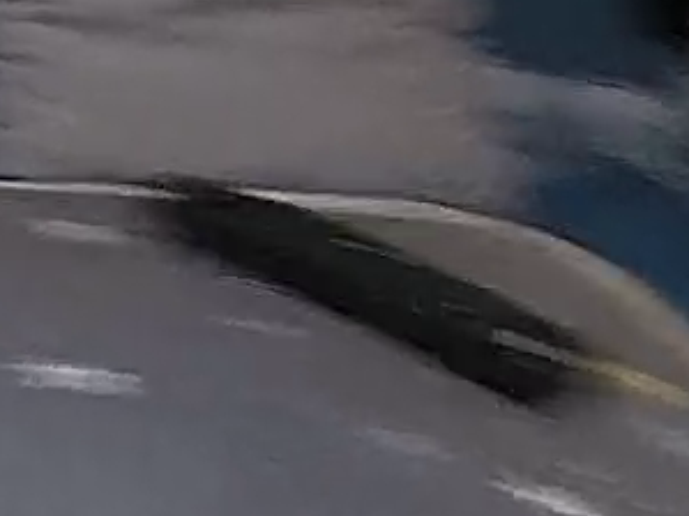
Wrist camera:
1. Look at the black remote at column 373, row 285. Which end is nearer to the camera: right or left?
right
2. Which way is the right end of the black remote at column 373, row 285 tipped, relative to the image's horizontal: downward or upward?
down
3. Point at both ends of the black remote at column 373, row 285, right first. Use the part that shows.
column 588, row 391 and column 152, row 191
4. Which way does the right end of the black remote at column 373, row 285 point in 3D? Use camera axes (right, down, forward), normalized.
(0.77, 0.29, -0.56)
